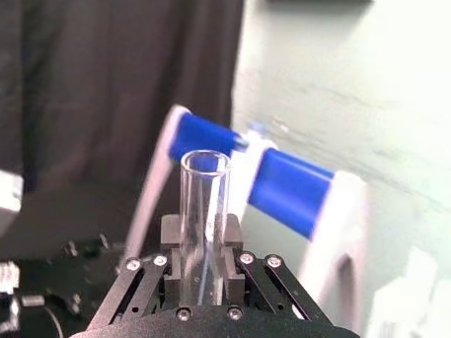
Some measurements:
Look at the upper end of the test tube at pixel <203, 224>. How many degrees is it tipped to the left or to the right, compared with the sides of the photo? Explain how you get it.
Ends: upper <207, 150>; lower <199, 307>
Result: 3 degrees right
